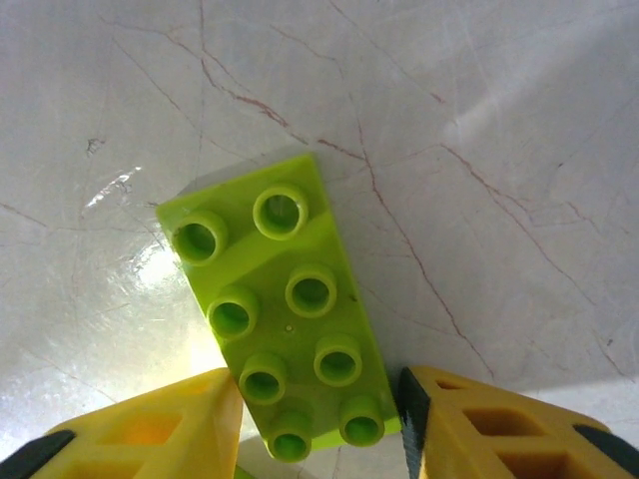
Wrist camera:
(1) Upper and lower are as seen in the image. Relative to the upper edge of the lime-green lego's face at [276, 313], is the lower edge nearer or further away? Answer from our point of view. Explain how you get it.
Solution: Normal (right, down, forward): (0.02, 0.27, -0.96)
Result: further away
